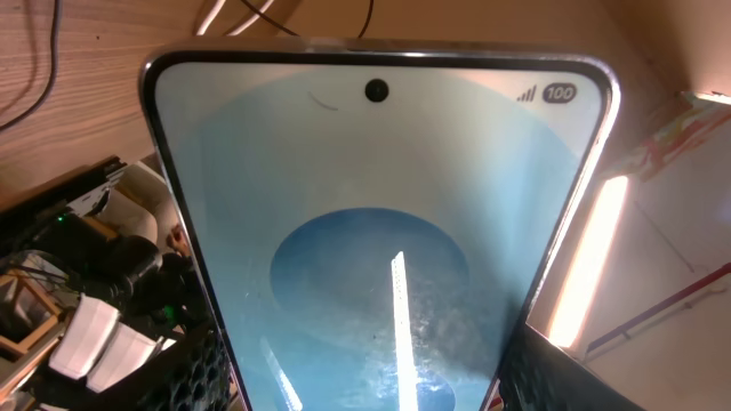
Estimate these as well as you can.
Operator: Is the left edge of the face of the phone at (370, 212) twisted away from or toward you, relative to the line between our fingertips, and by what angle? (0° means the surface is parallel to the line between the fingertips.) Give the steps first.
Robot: Normal (right, down, forward): [-0.02, 0.52, -0.86]
Line between the fingertips: [1.00, 0.01, 0.00]
Result: 1 deg away from me
